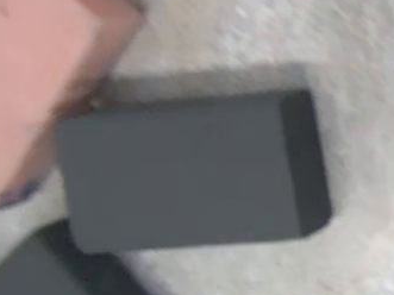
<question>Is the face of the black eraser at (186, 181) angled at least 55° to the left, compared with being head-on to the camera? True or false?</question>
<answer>False.</answer>
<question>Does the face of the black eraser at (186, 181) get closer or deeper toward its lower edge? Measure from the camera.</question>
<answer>Deeper.</answer>
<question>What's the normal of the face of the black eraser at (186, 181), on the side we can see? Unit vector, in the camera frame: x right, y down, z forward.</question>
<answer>[-0.63, 0.24, -0.74]</answer>
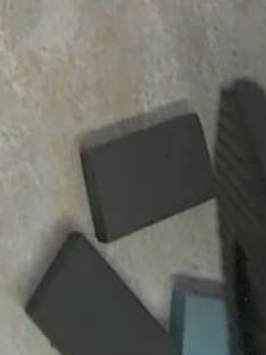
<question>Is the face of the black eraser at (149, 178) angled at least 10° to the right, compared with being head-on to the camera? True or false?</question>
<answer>True.</answer>
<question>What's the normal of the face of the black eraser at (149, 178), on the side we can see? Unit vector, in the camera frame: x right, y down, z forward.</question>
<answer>[0.47, -0.03, -0.88]</answer>
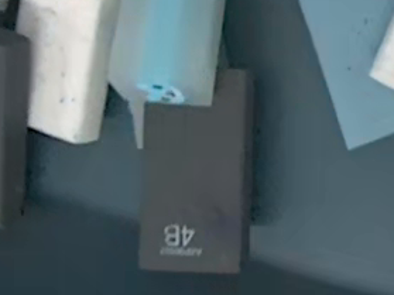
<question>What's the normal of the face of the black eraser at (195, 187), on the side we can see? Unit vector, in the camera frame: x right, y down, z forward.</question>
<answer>[-0.26, 0.14, -0.95]</answer>
